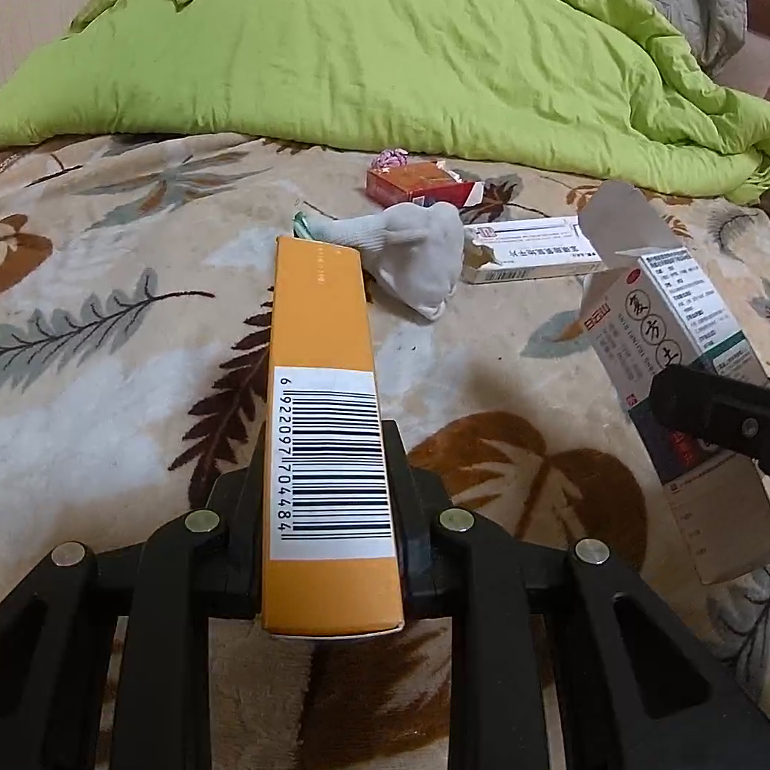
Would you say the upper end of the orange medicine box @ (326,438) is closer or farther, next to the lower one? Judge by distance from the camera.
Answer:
farther
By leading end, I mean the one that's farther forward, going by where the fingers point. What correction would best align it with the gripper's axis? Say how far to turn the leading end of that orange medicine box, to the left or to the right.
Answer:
turn it 4° right
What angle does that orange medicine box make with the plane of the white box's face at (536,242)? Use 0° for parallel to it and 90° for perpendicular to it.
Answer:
0°
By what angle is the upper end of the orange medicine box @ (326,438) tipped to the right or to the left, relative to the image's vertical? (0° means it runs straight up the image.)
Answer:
4° left
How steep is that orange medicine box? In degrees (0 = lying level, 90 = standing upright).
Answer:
10°
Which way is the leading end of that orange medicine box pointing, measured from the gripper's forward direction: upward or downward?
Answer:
up
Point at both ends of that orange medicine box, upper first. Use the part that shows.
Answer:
(313,235) and (340,637)
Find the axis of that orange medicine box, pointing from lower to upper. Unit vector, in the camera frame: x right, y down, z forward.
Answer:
x=-0.14, y=-0.83, z=0.54
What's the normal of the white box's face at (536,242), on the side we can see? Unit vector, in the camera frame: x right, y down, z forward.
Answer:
x=0.06, y=-0.56, z=-0.83
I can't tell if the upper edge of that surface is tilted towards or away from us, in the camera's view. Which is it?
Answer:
away
